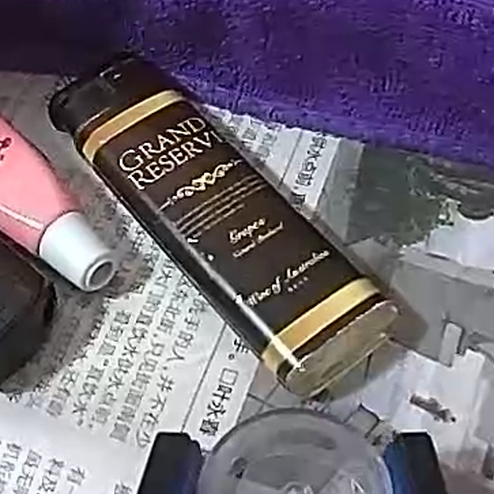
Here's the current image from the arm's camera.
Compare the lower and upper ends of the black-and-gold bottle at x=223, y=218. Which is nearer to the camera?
Lower.
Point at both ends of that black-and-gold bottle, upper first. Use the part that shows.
x=84, y=66 and x=362, y=369
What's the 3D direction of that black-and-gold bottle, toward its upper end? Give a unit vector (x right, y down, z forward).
x=-0.60, y=-0.65, z=0.47
